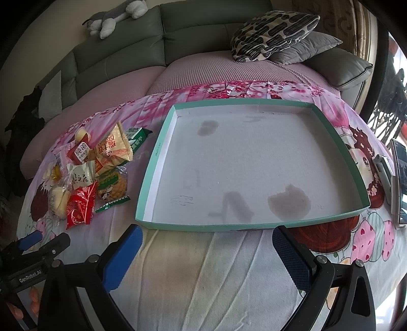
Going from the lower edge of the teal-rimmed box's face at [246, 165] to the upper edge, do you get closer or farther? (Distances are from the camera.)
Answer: farther
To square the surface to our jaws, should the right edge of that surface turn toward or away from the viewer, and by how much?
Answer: turn it 8° away from the viewer
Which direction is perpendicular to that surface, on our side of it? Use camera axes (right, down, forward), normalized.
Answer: [-0.16, -0.62, -0.77]
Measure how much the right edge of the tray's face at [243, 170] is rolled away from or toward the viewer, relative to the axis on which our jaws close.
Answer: 8° toward
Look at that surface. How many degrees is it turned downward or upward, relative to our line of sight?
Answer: 36° up
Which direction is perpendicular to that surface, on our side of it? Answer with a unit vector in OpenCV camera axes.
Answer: [-0.16, -0.62, -0.77]
